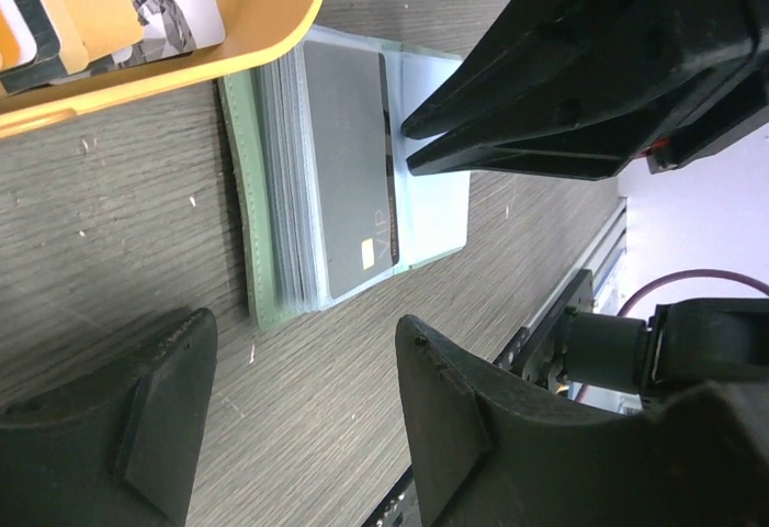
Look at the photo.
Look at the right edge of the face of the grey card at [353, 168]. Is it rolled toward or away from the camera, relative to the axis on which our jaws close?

away

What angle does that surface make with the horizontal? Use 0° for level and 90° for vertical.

3 degrees

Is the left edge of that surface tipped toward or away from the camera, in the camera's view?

toward

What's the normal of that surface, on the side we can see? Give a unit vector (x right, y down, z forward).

[0.85, 0.05, -0.52]

